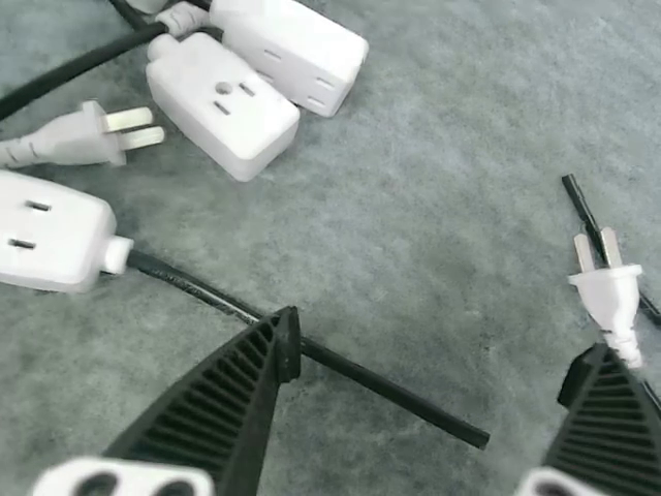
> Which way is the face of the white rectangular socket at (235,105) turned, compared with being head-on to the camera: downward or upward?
up
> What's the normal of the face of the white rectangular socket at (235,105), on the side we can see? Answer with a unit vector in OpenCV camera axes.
x=0.18, y=-0.34, z=-0.92
